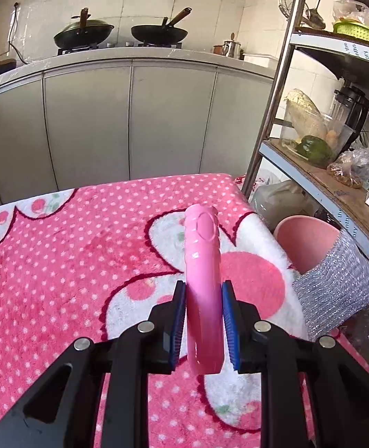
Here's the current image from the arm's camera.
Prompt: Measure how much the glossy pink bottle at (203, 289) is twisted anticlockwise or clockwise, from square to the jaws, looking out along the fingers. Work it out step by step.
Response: Ends: upper (199, 204); lower (208, 374)
Axis, lower to upper (right, down, forward): [-0.01, -0.87, 0.49]
Fingers: [0.08, -0.22, 0.97]
Result: 4 degrees anticlockwise

